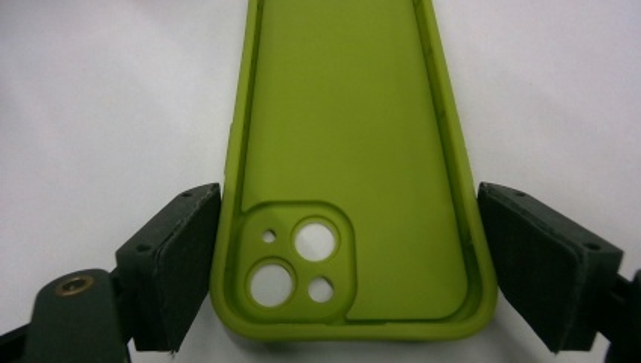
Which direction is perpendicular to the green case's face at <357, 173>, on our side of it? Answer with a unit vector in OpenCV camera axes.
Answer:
x=0.02, y=-0.43, z=-0.90
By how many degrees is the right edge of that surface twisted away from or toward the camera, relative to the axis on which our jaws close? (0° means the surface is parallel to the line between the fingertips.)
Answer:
0°
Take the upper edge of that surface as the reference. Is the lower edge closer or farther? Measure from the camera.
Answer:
closer
